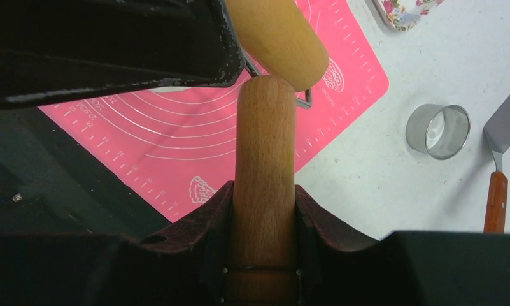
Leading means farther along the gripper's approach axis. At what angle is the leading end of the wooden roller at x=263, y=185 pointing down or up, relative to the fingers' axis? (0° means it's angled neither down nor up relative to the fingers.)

Up by 19 degrees

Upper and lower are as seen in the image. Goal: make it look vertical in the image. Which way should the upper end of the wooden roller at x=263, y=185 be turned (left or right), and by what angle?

Turn it left by 2 degrees

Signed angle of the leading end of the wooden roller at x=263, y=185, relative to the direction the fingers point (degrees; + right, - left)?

1

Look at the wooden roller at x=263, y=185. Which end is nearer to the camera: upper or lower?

Lower

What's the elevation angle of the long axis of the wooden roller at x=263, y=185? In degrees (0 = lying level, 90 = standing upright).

35 degrees

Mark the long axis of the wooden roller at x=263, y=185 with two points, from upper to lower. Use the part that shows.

x=266, y=75 and x=260, y=305

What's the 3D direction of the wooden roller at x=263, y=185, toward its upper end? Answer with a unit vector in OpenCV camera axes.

x=0.04, y=-0.94, z=0.35

